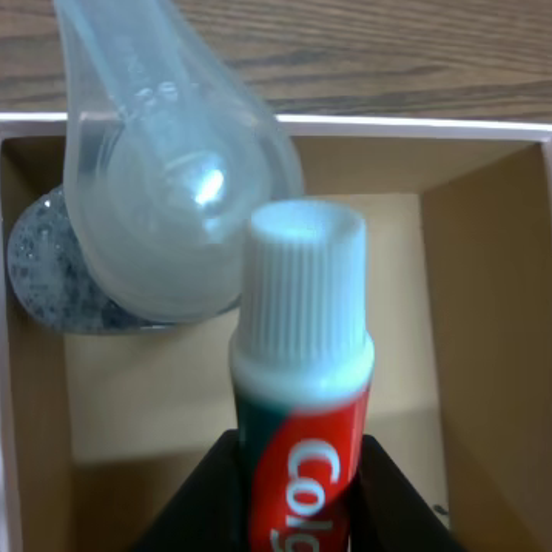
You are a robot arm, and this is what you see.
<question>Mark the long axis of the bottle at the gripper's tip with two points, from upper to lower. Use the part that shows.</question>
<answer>column 303, row 201 and column 302, row 551</answer>
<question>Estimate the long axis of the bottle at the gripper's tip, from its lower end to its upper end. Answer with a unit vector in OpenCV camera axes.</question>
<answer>(-0.01, -0.95, -0.31)</answer>
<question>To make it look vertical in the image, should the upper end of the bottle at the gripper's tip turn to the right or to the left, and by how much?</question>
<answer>0 degrees</answer>
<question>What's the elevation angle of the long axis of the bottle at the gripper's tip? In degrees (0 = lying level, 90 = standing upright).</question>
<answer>21 degrees</answer>
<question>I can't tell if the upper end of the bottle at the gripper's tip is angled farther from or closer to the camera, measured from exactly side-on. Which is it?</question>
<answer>Closer</answer>
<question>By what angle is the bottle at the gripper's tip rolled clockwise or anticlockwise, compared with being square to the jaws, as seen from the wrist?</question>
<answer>0 degrees</answer>
